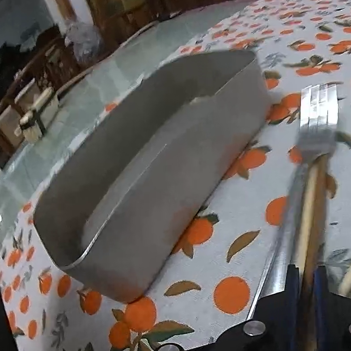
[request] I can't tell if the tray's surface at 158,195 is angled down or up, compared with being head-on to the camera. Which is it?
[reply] Down
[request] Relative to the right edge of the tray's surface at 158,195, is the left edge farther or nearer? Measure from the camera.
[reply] Nearer
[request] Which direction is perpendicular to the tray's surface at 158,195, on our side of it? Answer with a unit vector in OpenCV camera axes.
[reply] [0.62, 0.20, -0.76]
